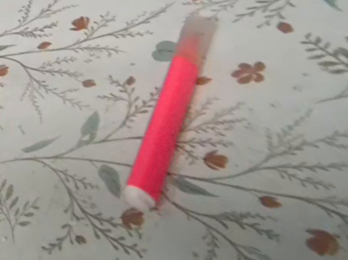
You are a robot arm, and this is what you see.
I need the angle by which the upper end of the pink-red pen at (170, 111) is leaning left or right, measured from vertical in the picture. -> 19° right
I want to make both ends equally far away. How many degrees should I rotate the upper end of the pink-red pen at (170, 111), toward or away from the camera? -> turn it 35° toward the camera
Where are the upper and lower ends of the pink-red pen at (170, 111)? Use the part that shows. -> (203, 13) and (137, 209)
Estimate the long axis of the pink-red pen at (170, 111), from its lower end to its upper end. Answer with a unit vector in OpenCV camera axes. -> (0.29, -0.79, 0.55)
